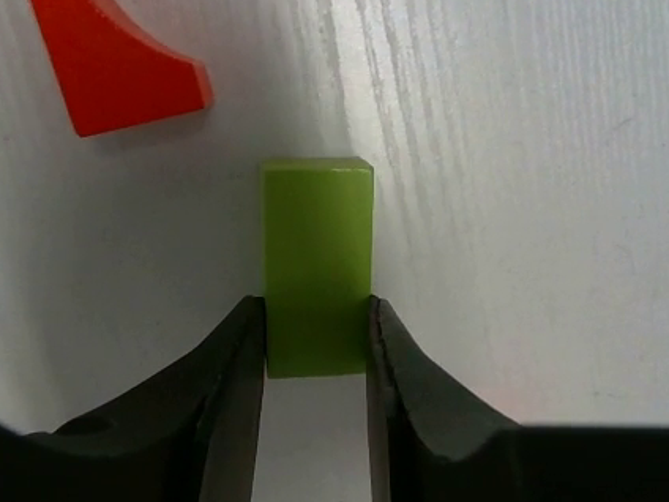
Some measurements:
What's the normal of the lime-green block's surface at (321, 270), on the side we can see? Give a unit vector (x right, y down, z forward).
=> [0.10, 0.28, -0.96]
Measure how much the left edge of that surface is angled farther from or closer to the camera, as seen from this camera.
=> 4 degrees closer.
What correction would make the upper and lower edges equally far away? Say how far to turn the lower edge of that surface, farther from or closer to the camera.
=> Turn it 18 degrees closer to the camera.
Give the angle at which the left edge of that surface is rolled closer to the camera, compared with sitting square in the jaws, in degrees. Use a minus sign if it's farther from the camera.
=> 7
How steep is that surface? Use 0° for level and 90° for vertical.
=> 2 degrees.
